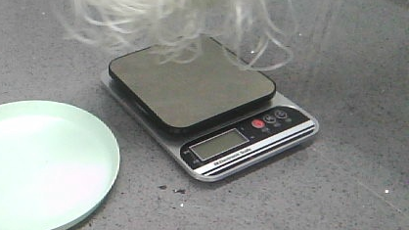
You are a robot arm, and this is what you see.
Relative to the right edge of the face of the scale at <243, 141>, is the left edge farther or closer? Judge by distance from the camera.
closer

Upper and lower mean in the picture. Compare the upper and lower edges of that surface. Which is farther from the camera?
upper

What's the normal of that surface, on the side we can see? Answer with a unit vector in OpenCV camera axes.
[0.19, -0.71, -0.68]

